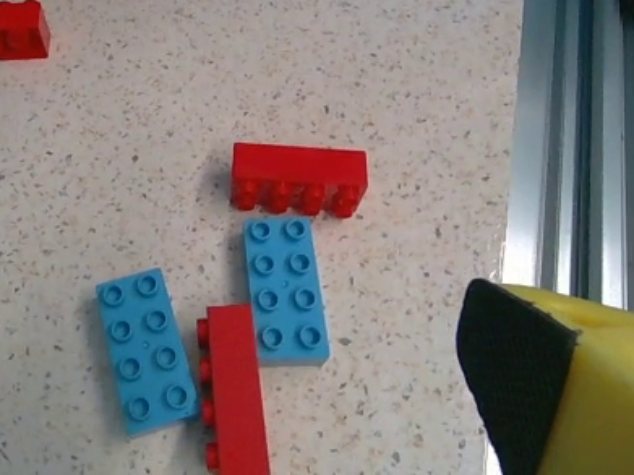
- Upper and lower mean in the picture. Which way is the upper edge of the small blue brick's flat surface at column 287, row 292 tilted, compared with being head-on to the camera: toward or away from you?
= away from me
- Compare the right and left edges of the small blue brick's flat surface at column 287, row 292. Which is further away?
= the right edge
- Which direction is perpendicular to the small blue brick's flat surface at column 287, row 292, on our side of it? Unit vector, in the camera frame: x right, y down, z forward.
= x=0.17, y=-0.36, z=-0.92
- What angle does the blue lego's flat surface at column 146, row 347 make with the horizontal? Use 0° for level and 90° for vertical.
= 2°
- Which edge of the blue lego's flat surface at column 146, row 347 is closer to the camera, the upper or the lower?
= the lower edge
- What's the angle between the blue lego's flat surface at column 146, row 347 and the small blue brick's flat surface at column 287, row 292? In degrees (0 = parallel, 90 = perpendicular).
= 3°
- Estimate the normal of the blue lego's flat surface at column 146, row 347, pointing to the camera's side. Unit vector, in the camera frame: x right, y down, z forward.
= x=0.12, y=-0.36, z=-0.92
